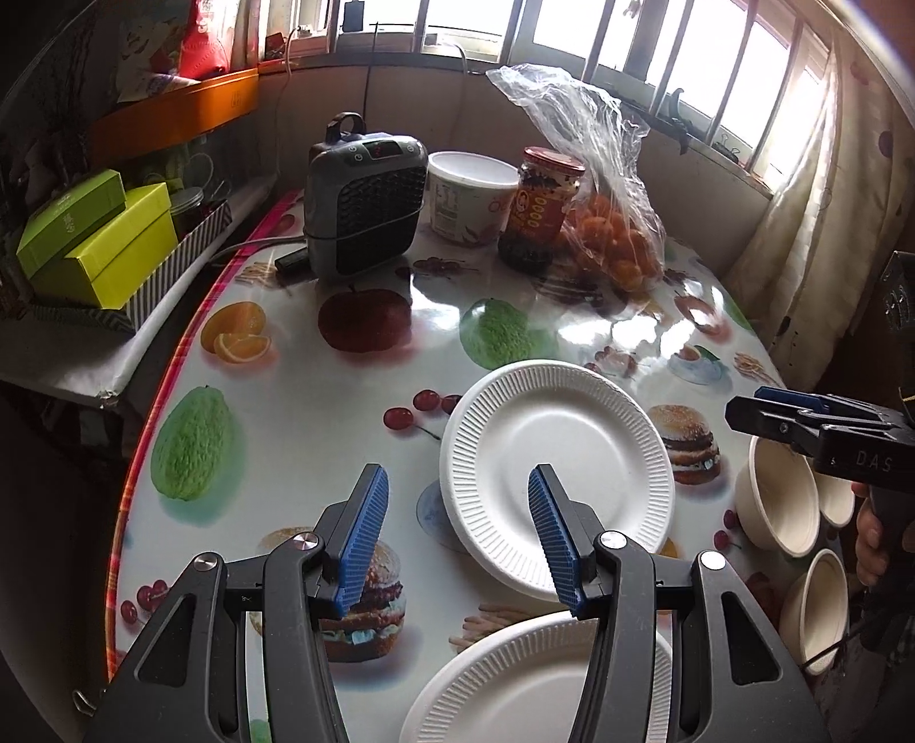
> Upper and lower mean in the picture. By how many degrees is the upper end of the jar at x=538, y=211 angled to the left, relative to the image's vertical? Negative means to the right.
-17
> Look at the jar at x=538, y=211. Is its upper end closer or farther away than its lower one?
closer
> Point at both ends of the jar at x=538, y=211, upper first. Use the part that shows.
x=556, y=151 and x=519, y=270
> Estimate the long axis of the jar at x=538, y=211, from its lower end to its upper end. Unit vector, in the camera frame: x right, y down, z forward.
[0.16, -0.65, -0.75]
